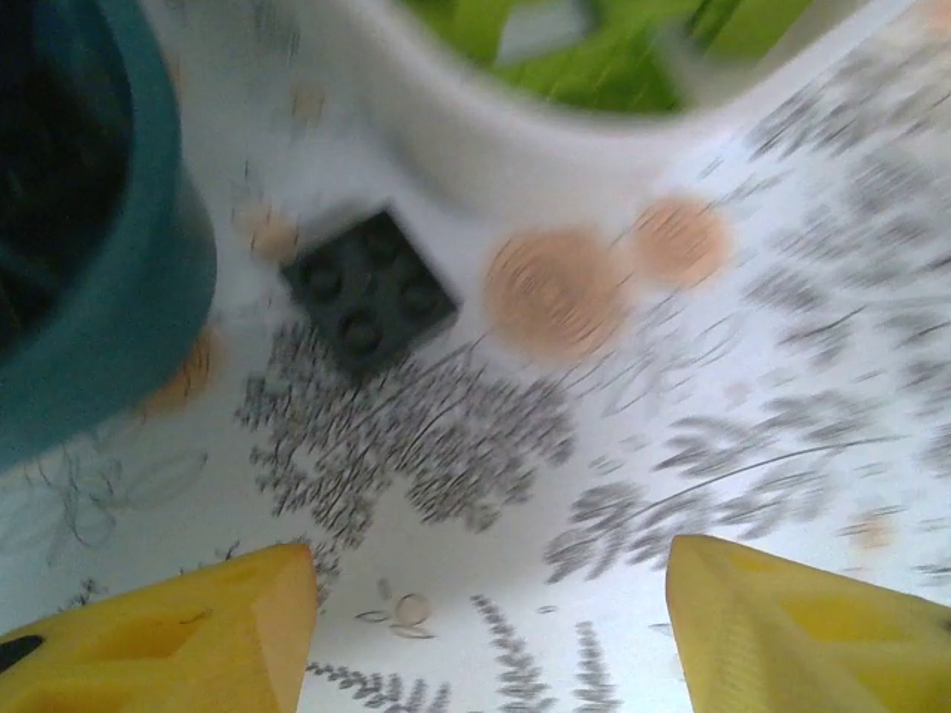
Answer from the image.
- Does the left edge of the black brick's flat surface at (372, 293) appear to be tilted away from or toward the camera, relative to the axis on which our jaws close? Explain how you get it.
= Normal (right, down, forward): (0.16, -0.20, -0.97)
Line between the fingertips: (1.00, -0.02, -0.02)
Result: toward the camera
